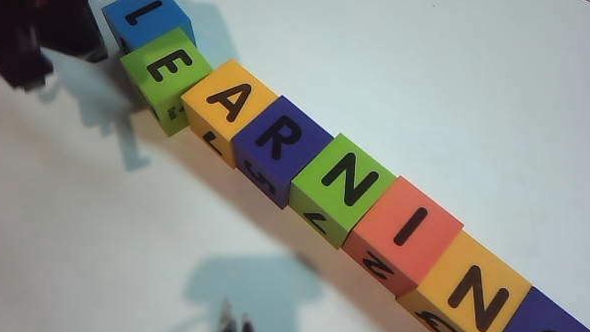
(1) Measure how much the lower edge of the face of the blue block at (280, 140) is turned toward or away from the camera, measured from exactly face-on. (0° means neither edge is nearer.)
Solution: 26 deg toward the camera
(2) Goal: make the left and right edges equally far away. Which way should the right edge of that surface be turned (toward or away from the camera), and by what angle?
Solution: turn it 2 deg toward the camera
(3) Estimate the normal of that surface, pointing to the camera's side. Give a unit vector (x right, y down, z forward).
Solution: x=0.06, y=-0.39, z=-0.92
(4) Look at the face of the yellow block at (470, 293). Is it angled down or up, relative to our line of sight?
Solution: up
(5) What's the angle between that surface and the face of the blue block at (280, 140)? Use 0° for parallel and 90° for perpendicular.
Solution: 1 deg
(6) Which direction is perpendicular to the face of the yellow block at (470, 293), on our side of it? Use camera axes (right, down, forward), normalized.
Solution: x=0.04, y=-0.40, z=-0.92
